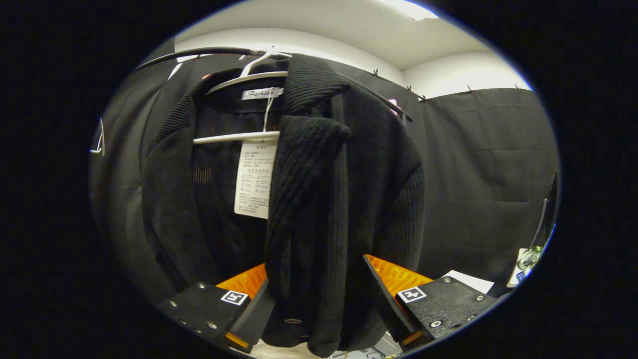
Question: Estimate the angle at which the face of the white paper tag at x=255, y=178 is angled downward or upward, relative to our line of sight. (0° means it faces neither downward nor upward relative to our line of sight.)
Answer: 0°.

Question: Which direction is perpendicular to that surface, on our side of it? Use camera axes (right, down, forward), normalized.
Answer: (-0.03, 0.02, -1.00)

